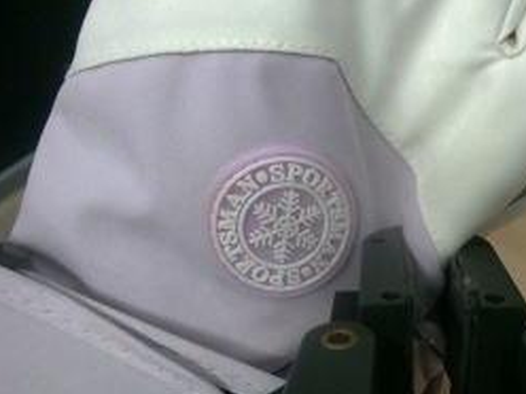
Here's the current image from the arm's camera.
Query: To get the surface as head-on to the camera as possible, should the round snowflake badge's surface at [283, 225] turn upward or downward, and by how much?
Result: Turn it up by 11 deg
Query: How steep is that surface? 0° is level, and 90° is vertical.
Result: 49 deg
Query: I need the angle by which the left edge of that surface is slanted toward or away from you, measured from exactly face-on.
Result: Away by 4 deg
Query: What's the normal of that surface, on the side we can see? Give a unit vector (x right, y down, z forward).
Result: [-0.11, 0.13, -0.99]
